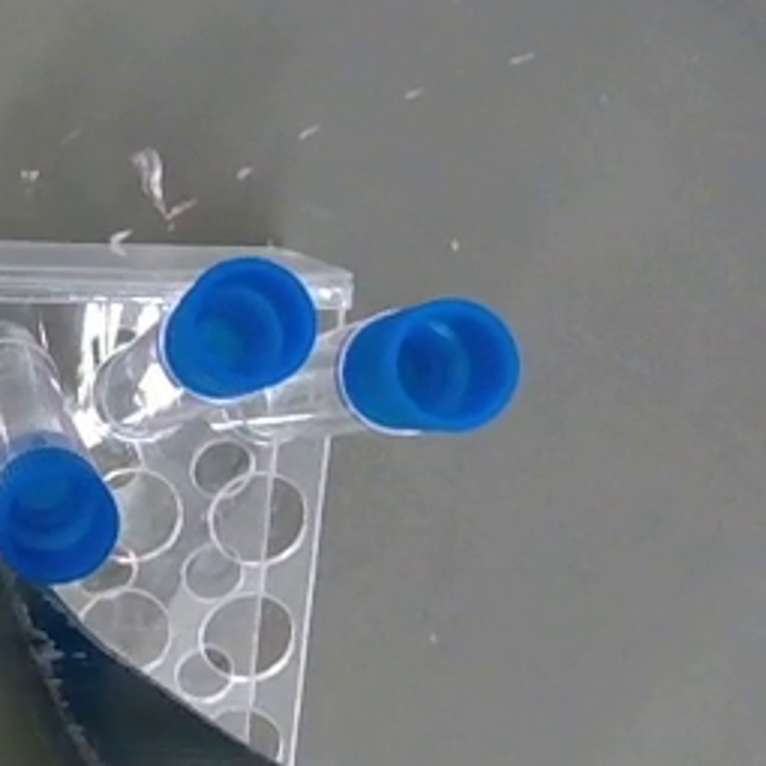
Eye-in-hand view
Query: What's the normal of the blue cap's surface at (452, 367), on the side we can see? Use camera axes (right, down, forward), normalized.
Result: [0.32, 0.04, -0.95]
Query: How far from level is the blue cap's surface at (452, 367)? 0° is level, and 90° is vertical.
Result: 10 degrees
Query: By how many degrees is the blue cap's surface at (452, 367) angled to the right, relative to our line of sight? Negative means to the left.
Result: 21
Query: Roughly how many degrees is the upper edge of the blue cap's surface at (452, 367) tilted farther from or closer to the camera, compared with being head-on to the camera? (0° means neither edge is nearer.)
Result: 2 degrees closer to the camera
